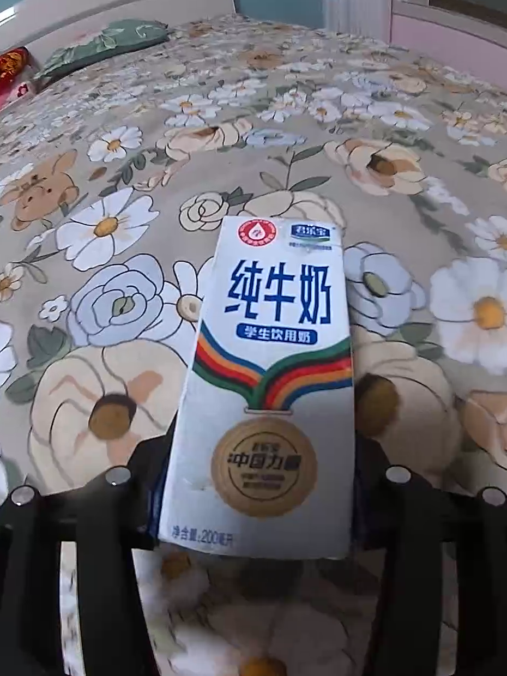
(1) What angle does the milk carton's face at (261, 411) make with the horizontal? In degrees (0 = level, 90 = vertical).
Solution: 7 degrees
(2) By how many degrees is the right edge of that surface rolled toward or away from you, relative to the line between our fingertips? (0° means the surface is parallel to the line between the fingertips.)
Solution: 1 degree away
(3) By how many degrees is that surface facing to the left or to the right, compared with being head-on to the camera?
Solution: 2 degrees right
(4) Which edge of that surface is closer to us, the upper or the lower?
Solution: lower
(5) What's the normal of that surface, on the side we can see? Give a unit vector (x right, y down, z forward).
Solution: [0.01, -0.50, -0.87]
